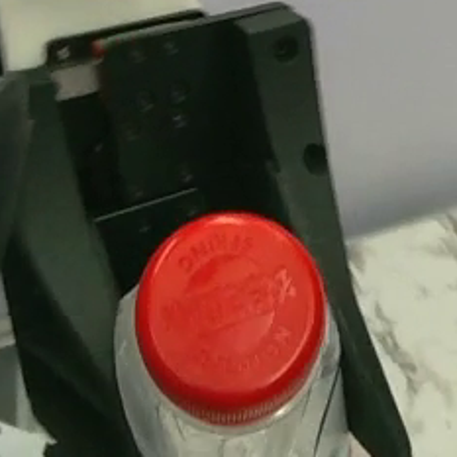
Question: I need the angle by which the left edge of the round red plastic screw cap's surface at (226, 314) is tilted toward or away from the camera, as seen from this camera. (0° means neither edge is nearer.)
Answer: Toward by 6°.

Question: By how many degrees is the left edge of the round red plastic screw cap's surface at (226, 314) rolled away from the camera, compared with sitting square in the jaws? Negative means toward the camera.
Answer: -11

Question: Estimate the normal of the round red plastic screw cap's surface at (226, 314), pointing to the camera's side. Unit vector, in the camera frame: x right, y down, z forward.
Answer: x=0.11, y=-0.19, z=-0.98

